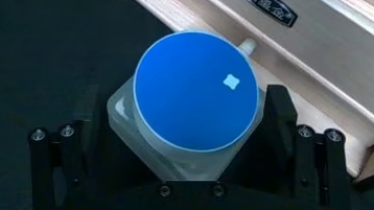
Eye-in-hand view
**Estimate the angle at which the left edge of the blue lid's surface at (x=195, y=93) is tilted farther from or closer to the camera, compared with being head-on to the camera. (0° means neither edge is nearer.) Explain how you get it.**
Normal (right, down, forward): [0.09, -0.38, -0.92]
Result: closer by 7°

